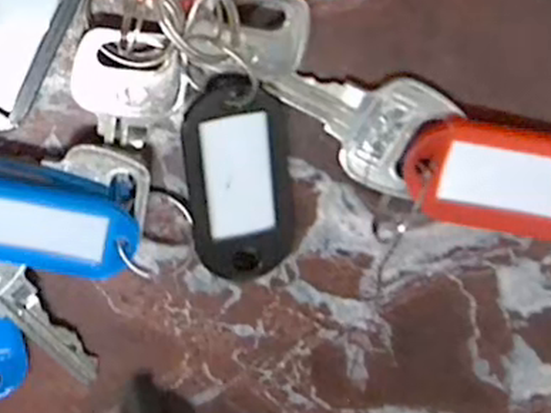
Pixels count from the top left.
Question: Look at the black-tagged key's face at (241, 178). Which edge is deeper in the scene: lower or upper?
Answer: Lower

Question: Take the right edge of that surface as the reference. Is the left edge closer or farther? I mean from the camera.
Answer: Closer

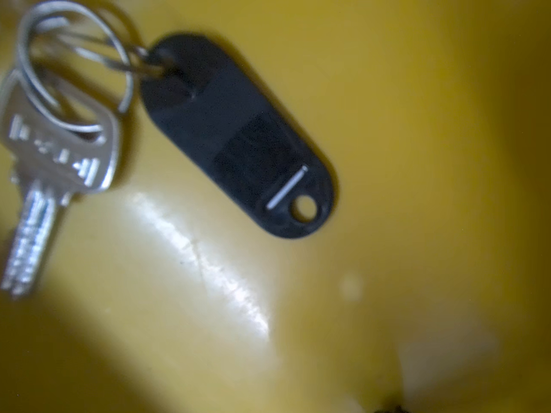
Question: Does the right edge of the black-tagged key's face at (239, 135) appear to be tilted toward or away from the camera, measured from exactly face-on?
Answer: Toward

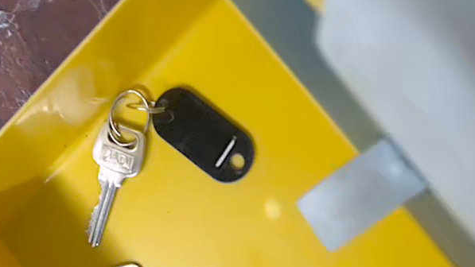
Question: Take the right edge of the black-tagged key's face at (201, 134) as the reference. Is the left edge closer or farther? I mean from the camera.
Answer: Farther

